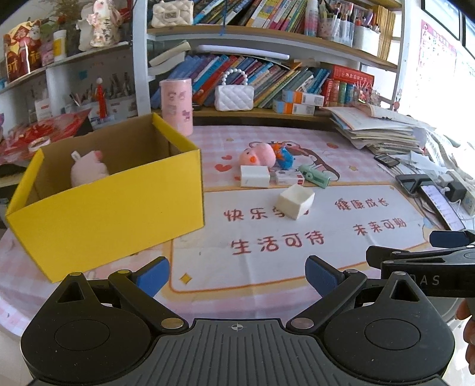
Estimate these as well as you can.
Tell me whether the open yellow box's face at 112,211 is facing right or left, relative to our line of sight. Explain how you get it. Normal (right, down, forward): (0.55, 0.51, -0.66)
Result: Right.
